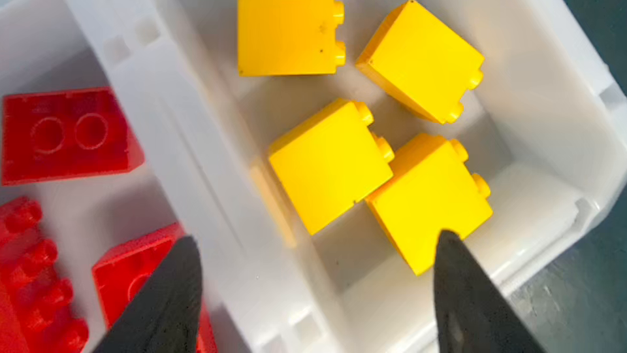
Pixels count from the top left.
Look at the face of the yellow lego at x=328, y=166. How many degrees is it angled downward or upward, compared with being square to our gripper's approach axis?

upward by 35 degrees

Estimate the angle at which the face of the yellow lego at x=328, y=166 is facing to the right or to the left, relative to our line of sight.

to the right by 5 degrees

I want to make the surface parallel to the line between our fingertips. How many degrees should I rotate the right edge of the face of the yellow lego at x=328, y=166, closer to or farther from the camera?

turn it closer to the camera by 3 degrees

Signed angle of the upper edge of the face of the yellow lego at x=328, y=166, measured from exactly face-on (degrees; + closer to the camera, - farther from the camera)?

13

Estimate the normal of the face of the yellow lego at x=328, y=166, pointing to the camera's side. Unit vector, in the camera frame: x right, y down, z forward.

(0.05, 0.24, -0.97)

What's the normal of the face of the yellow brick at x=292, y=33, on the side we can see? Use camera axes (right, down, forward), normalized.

(0.07, 0.24, -0.97)

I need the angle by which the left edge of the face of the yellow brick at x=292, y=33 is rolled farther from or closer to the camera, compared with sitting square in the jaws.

closer to the camera by 4 degrees

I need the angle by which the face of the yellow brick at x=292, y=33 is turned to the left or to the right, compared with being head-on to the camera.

to the right by 1 degree

